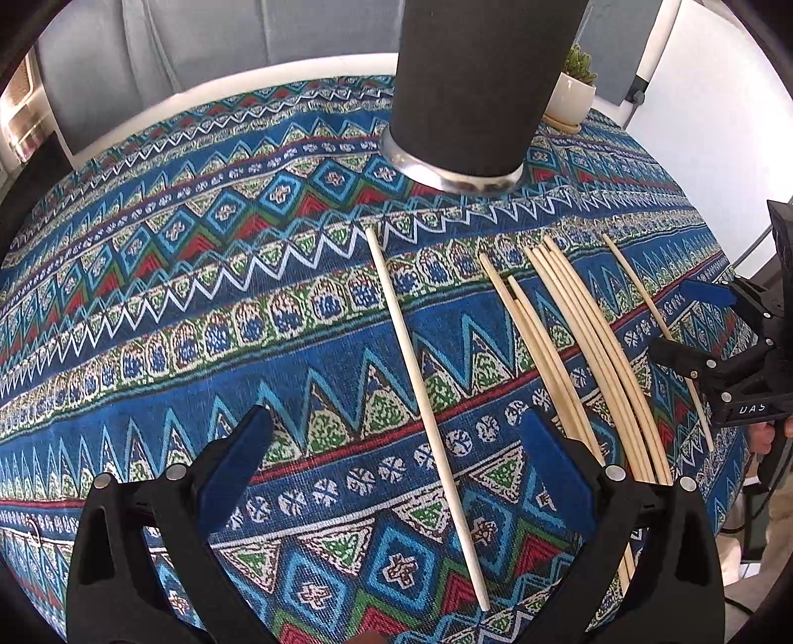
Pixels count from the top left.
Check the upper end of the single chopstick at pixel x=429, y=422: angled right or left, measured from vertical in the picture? Left
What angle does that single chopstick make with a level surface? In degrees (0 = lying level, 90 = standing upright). 1 degree
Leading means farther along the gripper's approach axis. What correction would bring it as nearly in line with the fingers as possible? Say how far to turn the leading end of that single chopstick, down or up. Turn it 50 degrees down
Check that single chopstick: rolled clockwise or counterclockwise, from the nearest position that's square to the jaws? Counterclockwise
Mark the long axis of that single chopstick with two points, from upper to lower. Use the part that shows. x=369, y=226 and x=487, y=611
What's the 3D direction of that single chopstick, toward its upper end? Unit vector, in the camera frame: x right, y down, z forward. [-0.27, -0.88, 0.39]
